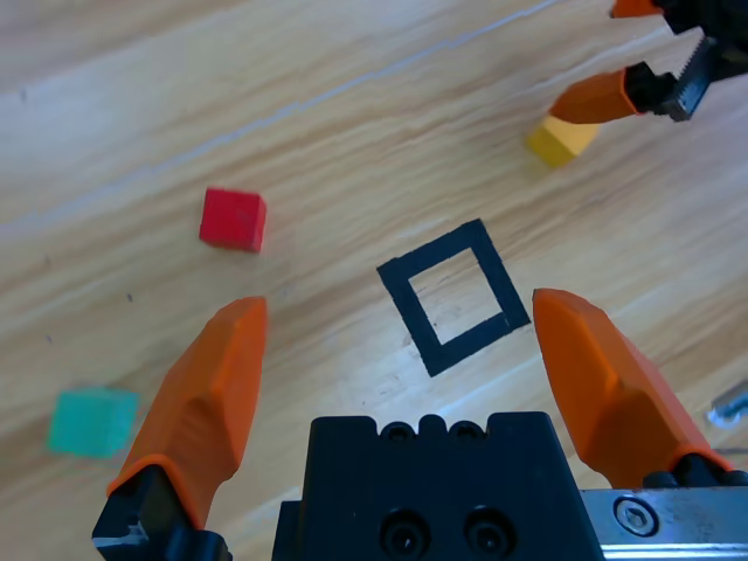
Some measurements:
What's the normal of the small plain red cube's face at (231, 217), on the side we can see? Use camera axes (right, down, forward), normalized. (0.07, -0.07, -1.00)
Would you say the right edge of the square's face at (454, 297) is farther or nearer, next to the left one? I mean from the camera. farther
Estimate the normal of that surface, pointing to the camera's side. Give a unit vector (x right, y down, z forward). (0.11, -0.09, -0.99)
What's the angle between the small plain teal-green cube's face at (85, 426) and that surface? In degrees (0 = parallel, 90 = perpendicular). 1 deg
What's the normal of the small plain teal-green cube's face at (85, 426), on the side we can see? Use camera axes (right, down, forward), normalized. (0.12, -0.11, -0.99)
